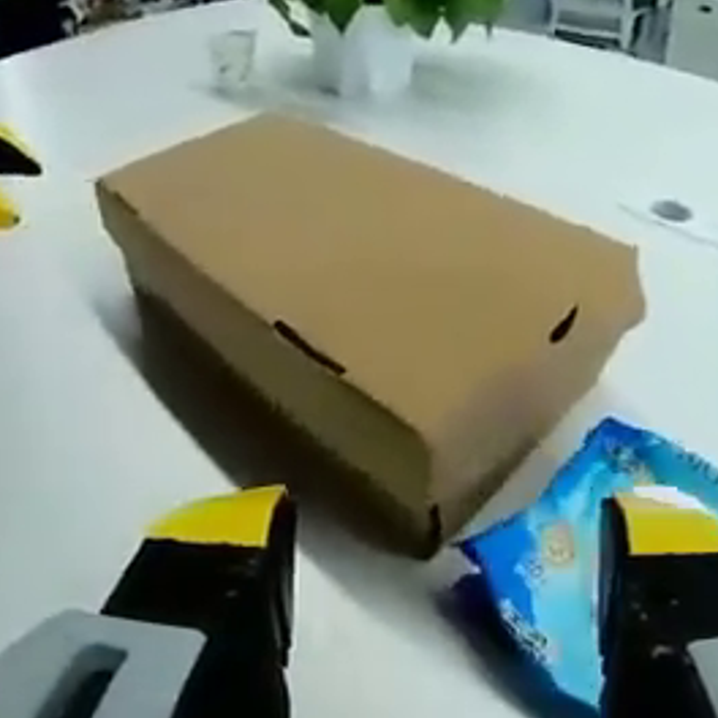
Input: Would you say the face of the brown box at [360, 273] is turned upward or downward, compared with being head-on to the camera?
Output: Upward
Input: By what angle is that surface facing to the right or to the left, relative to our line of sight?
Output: 5 degrees to the left
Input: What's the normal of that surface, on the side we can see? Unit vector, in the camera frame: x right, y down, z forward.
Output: [-0.06, -0.72, -0.70]
